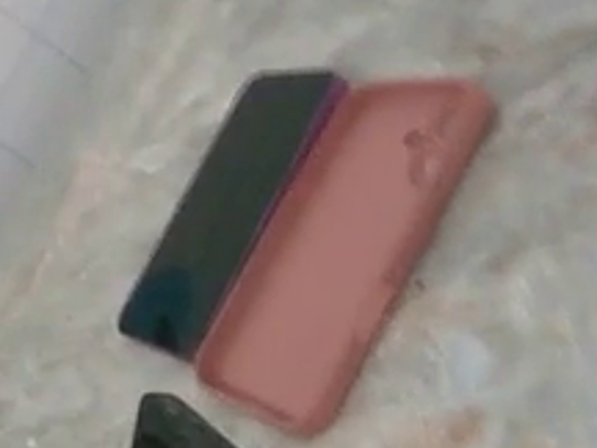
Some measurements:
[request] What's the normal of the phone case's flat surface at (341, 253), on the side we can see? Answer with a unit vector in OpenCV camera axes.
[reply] [-0.66, -0.50, -0.56]
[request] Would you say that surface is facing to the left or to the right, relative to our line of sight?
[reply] To the left
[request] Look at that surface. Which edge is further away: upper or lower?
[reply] The upper edge
